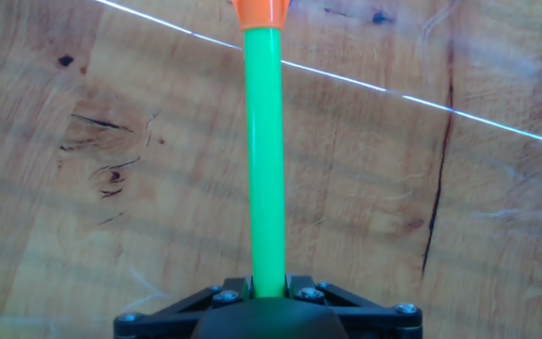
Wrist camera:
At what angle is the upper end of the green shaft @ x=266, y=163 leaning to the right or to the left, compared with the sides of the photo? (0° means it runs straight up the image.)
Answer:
left by 1°
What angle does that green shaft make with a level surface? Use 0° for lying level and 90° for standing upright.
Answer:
11°
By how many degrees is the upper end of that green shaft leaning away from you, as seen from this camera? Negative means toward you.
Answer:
-5
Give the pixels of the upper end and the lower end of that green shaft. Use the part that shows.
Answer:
x=262, y=28 and x=269, y=297
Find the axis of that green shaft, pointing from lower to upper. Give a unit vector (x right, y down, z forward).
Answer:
[-0.02, -0.99, -0.10]
